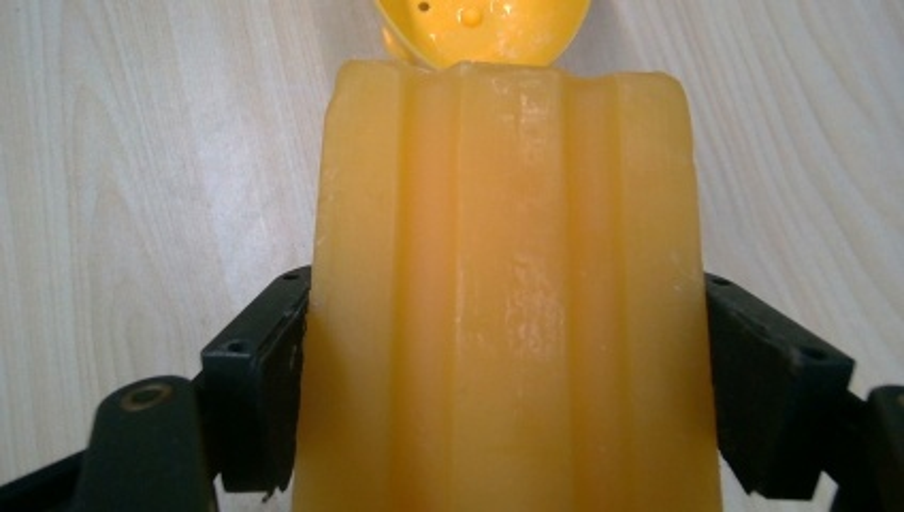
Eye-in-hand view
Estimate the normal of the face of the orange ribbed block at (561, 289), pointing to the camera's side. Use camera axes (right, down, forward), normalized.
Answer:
x=0.01, y=-0.16, z=-0.99
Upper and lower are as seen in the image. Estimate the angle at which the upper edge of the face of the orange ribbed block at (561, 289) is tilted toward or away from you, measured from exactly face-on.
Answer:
6 degrees away
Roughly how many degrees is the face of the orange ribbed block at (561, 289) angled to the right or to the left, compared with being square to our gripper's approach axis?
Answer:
0 degrees
